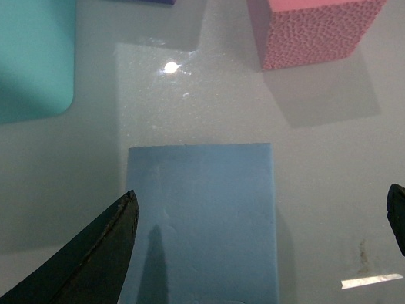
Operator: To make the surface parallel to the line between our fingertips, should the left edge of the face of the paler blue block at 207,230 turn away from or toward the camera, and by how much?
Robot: turn it toward the camera by 3 degrees
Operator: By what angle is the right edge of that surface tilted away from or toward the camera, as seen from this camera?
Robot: toward by 5 degrees
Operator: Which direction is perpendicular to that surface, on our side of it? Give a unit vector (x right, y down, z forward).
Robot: [-0.11, -0.22, -0.97]
